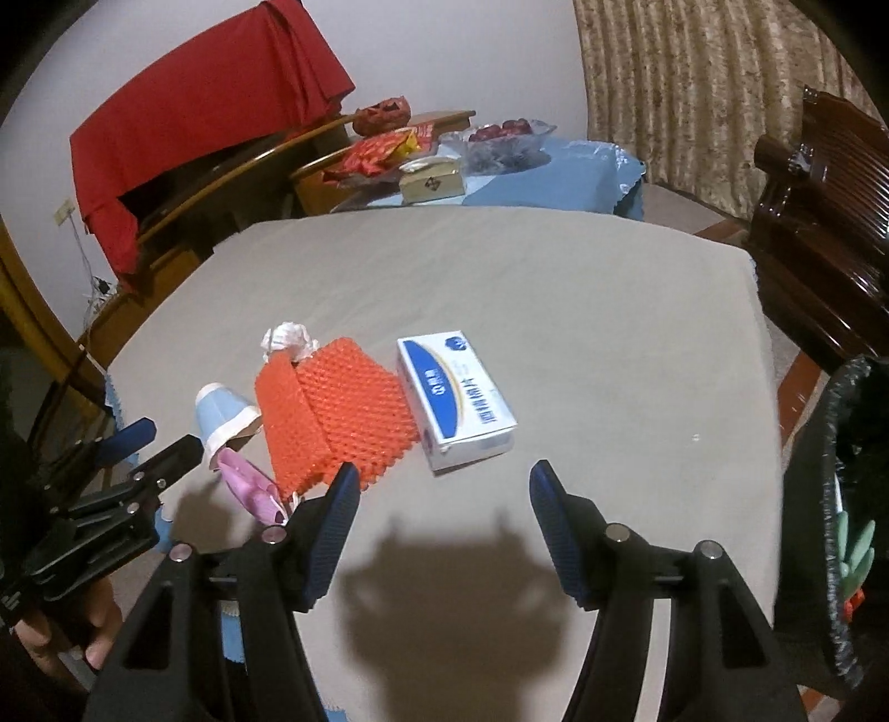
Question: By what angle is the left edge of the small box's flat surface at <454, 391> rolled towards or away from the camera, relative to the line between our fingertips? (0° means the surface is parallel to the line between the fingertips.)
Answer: 5 degrees towards

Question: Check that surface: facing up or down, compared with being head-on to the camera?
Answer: up

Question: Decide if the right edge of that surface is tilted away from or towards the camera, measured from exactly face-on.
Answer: away

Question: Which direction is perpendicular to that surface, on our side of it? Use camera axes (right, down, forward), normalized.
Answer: x=0.09, y=-0.73, z=-0.67

